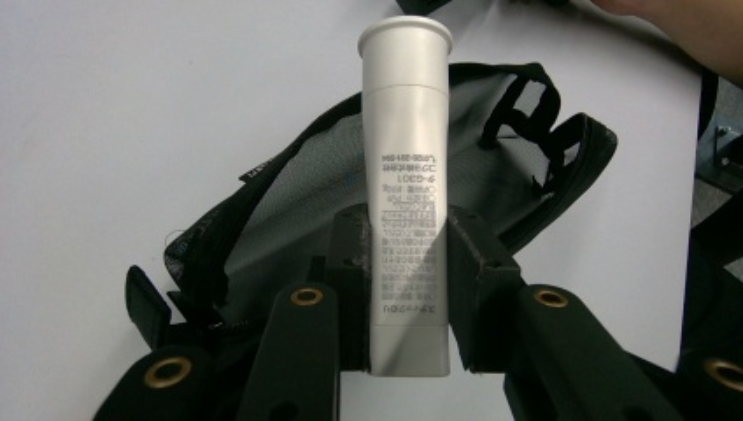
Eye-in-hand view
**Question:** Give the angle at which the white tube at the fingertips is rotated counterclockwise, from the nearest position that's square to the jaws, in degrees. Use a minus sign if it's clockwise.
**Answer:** 0

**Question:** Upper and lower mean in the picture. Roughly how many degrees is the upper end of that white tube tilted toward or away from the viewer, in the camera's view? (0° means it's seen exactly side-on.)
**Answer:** 11° away

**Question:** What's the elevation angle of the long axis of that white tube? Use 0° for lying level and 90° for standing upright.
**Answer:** 18°

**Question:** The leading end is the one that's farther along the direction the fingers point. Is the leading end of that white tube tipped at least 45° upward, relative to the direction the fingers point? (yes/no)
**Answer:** yes

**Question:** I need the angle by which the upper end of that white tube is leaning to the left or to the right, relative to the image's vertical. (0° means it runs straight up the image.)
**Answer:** 1° left

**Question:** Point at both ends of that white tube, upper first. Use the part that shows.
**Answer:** [403, 16] and [409, 377]

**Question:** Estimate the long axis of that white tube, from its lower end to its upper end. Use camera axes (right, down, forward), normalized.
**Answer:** x=0.00, y=-0.99, z=0.12

